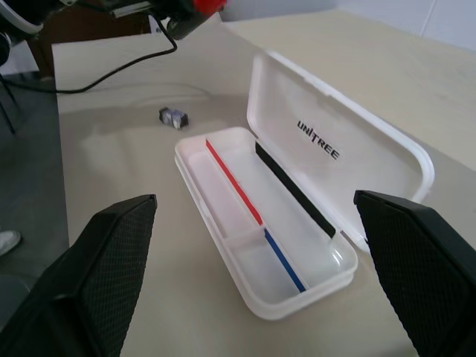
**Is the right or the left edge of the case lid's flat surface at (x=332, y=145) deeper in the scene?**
the left edge

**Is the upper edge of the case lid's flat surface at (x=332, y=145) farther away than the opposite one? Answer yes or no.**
no

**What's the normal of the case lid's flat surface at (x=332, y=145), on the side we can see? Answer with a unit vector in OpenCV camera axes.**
(-0.90, 0.23, -0.37)

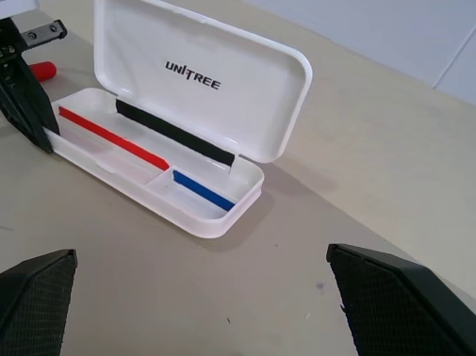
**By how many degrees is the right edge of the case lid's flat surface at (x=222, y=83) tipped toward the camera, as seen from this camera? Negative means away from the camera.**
30

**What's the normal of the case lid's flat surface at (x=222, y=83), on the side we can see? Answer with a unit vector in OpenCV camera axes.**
(-0.46, 0.44, -0.77)

